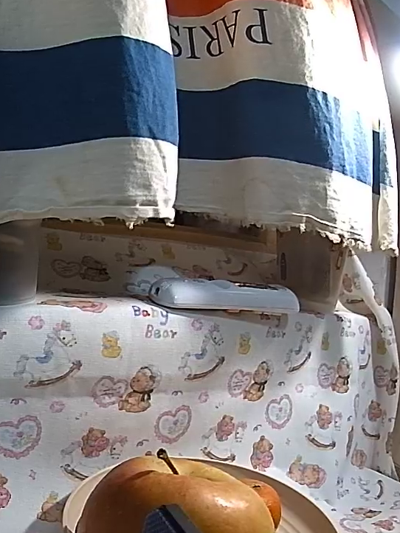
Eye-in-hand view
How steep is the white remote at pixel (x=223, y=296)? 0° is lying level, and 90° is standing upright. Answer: 2 degrees.
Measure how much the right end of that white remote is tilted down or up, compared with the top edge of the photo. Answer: Down by 3 degrees.
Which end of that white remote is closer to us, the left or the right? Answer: The left end.
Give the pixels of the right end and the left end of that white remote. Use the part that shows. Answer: (x=299, y=301) and (x=147, y=293)
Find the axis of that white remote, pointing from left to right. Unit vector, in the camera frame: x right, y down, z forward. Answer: x=0.87, y=0.03, z=0.49
